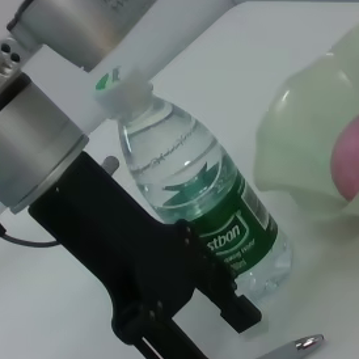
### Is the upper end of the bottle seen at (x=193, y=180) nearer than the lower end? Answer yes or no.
yes

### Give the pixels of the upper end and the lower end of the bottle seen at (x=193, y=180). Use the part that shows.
(x=104, y=75) and (x=282, y=283)

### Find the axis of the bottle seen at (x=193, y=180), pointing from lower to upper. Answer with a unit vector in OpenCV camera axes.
x=-0.63, y=-0.73, z=-0.27

